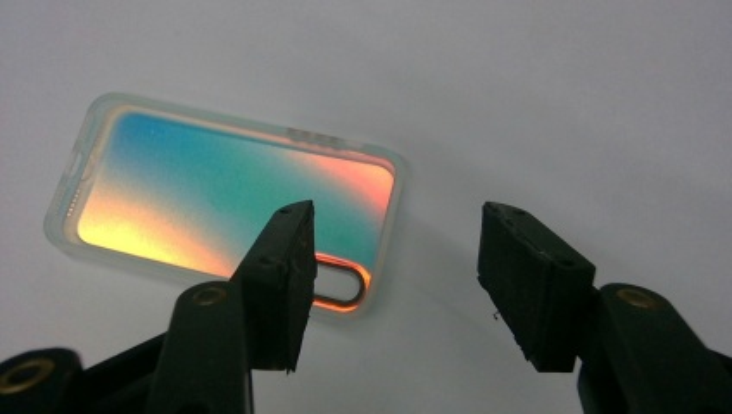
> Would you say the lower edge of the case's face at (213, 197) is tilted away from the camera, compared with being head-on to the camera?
no
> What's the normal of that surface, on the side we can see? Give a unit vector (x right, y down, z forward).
(-0.03, -0.20, -0.98)
